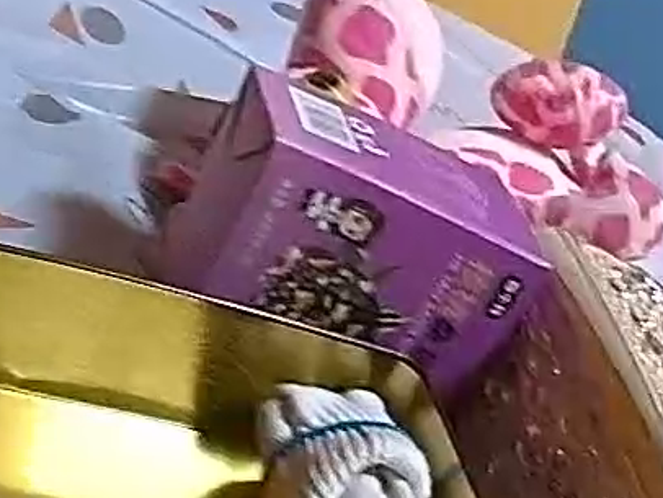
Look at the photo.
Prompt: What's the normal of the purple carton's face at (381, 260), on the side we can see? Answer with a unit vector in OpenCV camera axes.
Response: x=0.19, y=0.50, z=-0.85

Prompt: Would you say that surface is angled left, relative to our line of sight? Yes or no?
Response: no

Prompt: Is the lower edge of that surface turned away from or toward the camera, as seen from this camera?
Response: away from the camera

